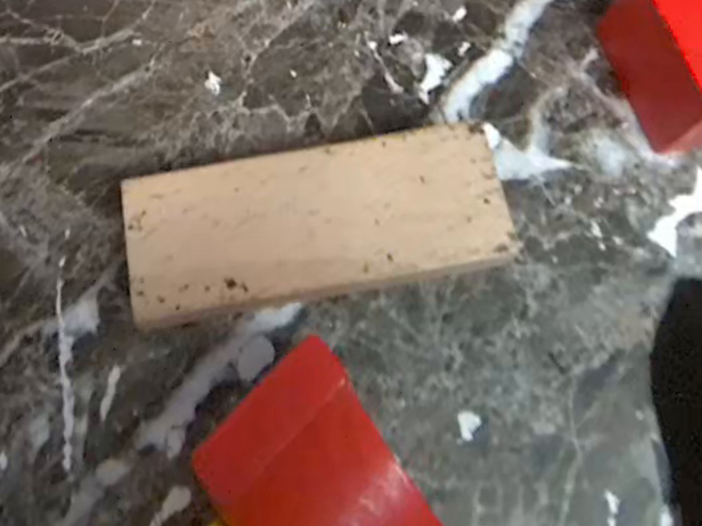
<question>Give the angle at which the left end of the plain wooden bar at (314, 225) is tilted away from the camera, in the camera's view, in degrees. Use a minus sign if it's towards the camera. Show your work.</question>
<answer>Ends: left (125, 262); right (504, 188)
Axis, right to left (right, down, forward): [-0.97, 0.19, -0.12]
Result: -5</answer>
